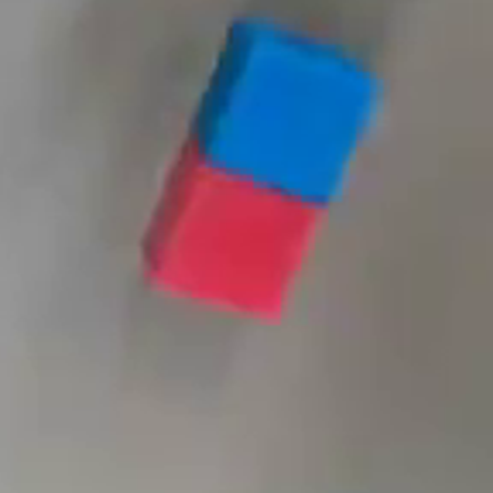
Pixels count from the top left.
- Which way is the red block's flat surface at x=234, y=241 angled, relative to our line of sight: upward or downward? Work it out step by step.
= Normal (right, down, forward): x=0.15, y=0.35, z=-0.92
Result: down
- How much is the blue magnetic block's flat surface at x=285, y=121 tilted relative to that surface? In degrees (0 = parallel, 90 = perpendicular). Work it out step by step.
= Normal (right, down, forward): x=0.15, y=0.32, z=-0.93
Other normal: x=0.15, y=0.35, z=-0.92
Result: 2 degrees
